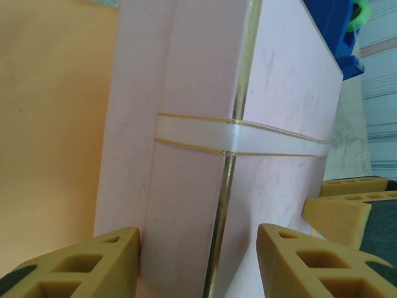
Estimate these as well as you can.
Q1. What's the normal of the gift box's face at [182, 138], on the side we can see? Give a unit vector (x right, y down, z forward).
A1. (-0.53, 0.02, -0.85)

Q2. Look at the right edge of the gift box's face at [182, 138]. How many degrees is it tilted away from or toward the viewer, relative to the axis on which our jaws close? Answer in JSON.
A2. {"direction": "toward", "degrees": 32}

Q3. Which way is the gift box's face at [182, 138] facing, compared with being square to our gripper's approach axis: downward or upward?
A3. Up.

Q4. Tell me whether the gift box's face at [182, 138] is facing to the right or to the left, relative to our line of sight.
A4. Left.

